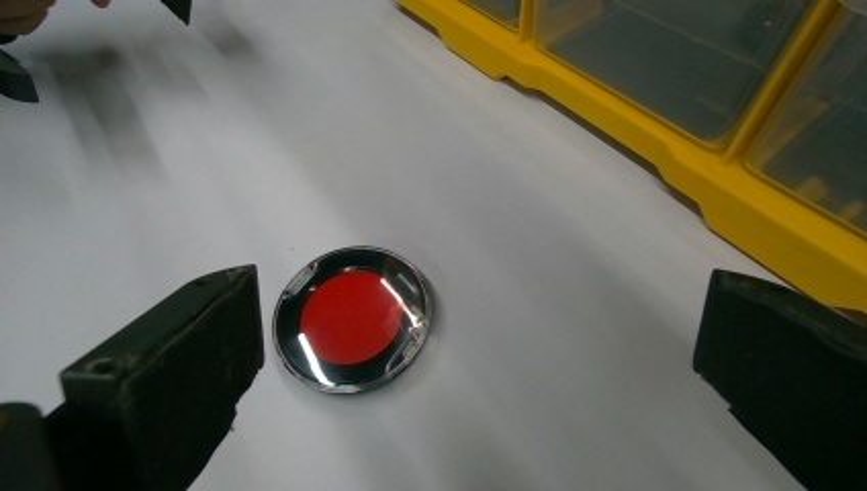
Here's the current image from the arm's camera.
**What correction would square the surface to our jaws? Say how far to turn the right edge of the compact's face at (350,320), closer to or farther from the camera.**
Turn it farther from the camera by 5°.

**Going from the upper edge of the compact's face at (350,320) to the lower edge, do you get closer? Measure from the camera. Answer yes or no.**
Yes.

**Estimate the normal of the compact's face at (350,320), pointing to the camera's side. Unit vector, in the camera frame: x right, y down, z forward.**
(-0.07, -0.56, -0.83)

